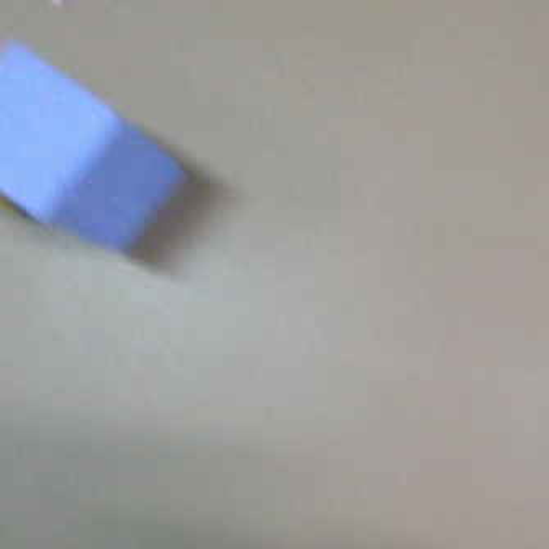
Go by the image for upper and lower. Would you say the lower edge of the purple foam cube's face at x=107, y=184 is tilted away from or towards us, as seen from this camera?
Away from us
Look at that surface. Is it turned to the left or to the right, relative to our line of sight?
To the right
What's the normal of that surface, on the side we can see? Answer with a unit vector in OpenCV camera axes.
x=0.75, y=0.52, z=-0.40
